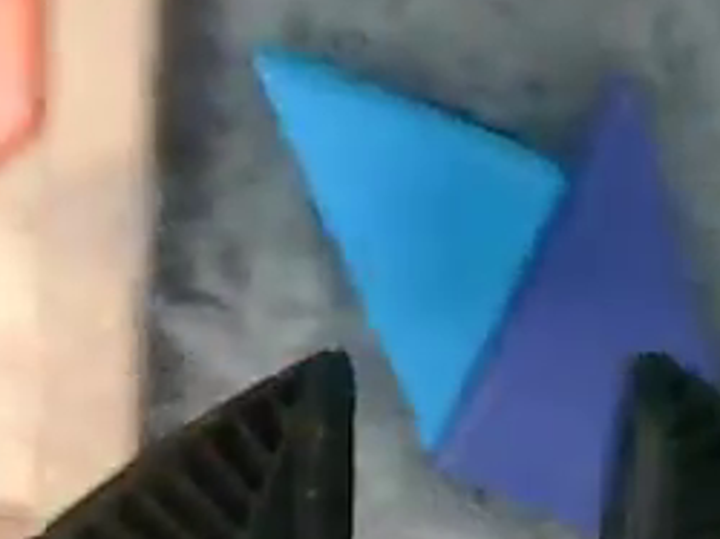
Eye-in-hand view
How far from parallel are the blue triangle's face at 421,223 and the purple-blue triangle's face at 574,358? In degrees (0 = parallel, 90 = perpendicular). 0 deg.
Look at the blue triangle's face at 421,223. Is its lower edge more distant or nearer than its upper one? More distant.
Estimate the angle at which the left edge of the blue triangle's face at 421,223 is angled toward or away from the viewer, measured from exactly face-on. Toward by 4 deg.
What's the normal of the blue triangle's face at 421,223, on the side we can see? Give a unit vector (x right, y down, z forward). x=0.03, y=0.38, z=-0.93
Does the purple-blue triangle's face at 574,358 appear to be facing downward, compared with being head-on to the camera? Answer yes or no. Yes.
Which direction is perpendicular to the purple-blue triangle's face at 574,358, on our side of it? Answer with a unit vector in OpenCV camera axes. x=0.02, y=0.38, z=-0.93
